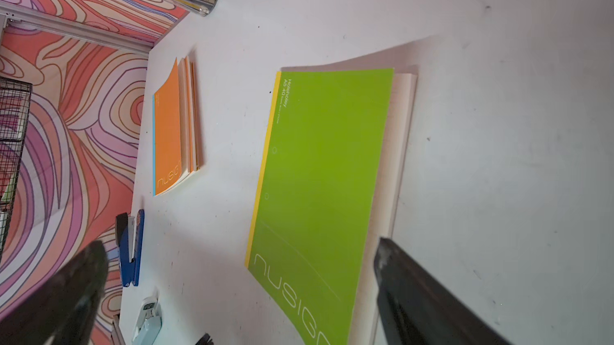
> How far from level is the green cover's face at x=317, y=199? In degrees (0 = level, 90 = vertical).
1°
